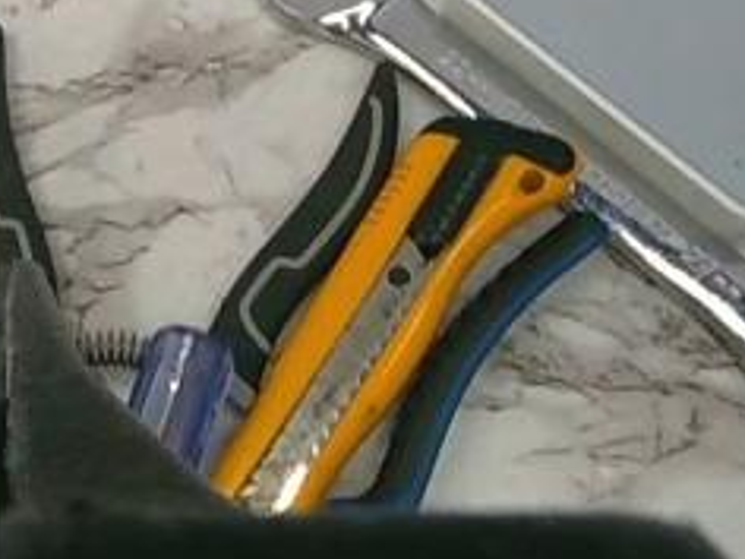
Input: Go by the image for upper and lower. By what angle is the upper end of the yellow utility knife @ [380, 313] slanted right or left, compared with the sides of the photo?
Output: right by 34°
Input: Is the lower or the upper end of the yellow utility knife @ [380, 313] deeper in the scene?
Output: the upper end
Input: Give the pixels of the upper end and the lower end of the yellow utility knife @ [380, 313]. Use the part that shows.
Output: [517, 112] and [245, 511]
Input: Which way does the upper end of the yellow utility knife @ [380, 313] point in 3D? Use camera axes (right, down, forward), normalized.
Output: x=0.55, y=-0.81, z=0.19
